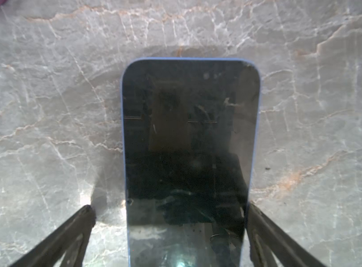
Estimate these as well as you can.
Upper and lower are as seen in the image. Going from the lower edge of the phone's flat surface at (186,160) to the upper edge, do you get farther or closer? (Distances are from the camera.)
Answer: Closer
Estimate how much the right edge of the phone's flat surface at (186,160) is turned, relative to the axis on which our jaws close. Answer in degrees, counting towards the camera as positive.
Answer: 1
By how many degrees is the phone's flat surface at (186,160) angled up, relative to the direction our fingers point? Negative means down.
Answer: 16
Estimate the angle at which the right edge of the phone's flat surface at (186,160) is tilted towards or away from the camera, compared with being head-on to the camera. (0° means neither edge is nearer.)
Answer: Away by 7°
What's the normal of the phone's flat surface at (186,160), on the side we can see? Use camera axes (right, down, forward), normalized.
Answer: (0.09, 0.22, -0.97)
